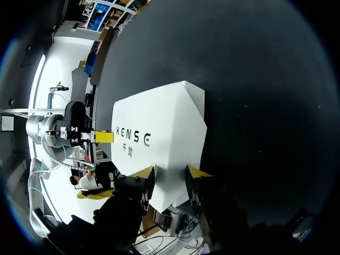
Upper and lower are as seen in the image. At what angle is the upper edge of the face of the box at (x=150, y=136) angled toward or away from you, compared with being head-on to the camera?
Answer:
0°
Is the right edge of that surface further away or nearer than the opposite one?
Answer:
nearer
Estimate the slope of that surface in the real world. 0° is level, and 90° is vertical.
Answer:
2°
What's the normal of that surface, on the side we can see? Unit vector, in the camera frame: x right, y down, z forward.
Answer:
[-0.69, -0.05, -0.72]
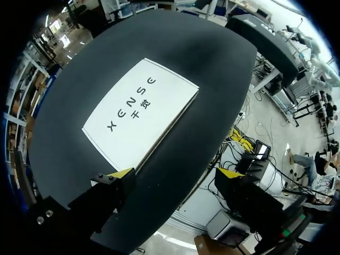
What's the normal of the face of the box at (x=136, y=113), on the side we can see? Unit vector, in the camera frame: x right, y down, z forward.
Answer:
[0.00, -0.24, -0.97]
